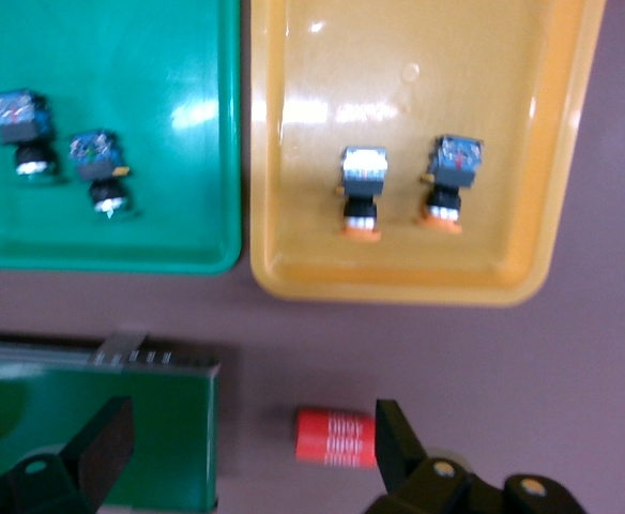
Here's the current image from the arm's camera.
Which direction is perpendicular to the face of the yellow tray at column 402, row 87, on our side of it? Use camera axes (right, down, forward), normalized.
(0.04, 0.26, -0.96)
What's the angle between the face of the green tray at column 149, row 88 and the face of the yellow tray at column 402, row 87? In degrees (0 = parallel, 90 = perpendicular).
1°
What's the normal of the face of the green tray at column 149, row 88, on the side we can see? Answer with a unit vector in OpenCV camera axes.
(0.03, 0.25, -0.97)
